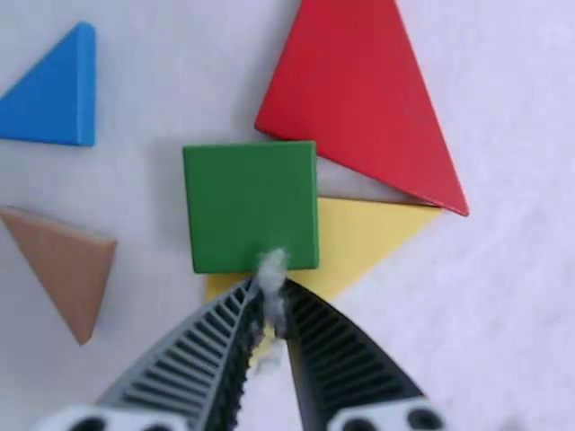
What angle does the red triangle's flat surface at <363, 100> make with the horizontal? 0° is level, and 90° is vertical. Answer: 1°
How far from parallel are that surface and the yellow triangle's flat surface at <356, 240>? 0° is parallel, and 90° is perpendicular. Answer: 3°
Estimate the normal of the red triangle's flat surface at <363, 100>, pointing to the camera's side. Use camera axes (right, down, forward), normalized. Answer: (0.00, 0.17, -0.98)
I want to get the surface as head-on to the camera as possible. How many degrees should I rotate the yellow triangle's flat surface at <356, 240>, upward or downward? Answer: Turn it 16° up
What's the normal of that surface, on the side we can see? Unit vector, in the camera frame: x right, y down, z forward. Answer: (0.00, 0.22, -0.98)
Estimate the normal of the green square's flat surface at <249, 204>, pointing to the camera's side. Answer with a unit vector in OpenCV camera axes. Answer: (0.01, 0.17, -0.99)
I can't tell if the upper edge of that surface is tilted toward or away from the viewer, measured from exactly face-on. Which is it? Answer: Toward
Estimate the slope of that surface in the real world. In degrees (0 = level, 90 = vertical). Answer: 2°
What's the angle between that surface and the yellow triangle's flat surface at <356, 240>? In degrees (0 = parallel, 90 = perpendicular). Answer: 3°
